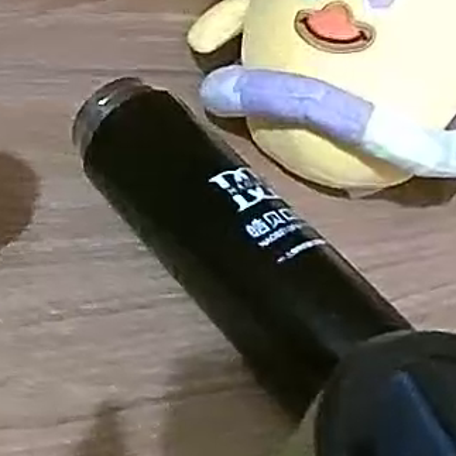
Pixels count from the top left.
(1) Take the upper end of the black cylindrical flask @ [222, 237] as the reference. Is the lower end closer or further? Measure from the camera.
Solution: Closer.
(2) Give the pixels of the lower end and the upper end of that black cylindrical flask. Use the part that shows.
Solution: [347, 384] and [96, 90]
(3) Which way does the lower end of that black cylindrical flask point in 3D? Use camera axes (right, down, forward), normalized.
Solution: [0.58, 0.67, -0.46]
